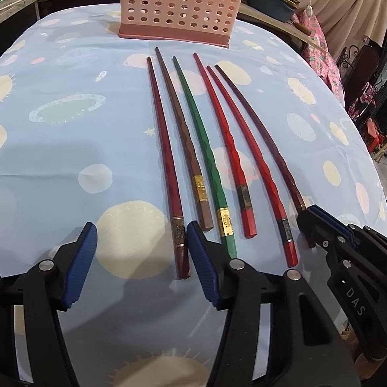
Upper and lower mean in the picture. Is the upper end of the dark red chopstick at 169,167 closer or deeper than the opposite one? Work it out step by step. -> Ends: upper 148,56; lower 183,279
Axis, lower to upper (right, down, forward): (-0.18, -0.92, 0.36)
Result: Deeper
